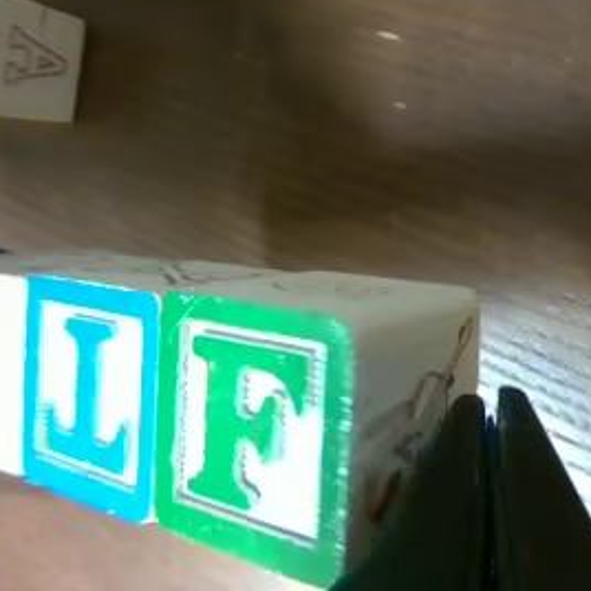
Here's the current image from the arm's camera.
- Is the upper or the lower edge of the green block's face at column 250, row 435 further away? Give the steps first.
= Normal (right, down, forward): (-0.62, 0.08, -0.78)
Result: the lower edge
